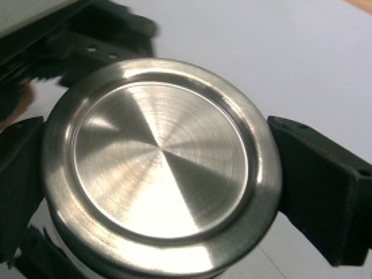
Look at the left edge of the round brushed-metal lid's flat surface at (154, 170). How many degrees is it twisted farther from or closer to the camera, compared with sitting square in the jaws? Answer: 4 deg closer to the camera
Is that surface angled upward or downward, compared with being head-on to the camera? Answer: upward
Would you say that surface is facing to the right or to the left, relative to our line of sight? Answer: to the right
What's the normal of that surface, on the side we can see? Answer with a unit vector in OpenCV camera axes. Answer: x=0.24, y=-0.41, z=-0.88
